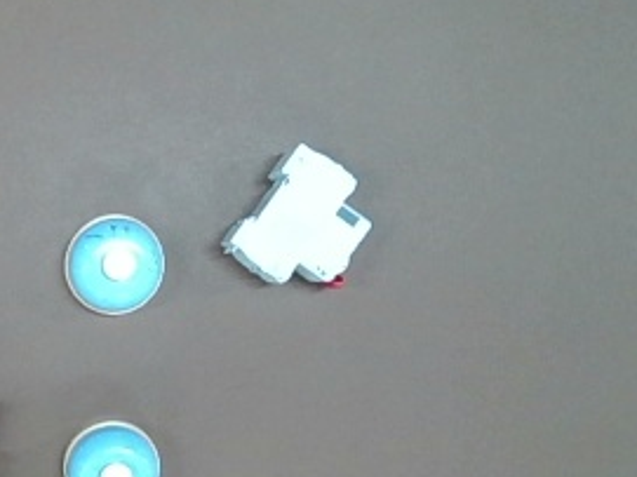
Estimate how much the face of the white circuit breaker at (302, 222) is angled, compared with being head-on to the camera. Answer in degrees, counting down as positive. -3
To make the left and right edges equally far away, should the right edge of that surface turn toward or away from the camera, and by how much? turn it 15° toward the camera
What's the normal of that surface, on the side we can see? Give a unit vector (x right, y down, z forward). (0.27, -0.04, -0.96)
